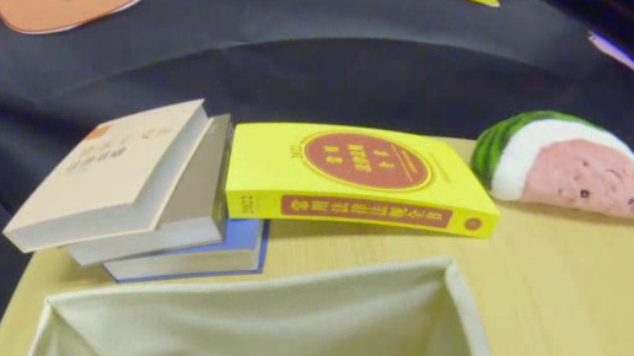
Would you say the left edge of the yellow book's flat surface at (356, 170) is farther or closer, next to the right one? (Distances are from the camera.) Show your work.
Normal (right, down, forward): (0.08, -0.83, -0.56)
Result: Closer
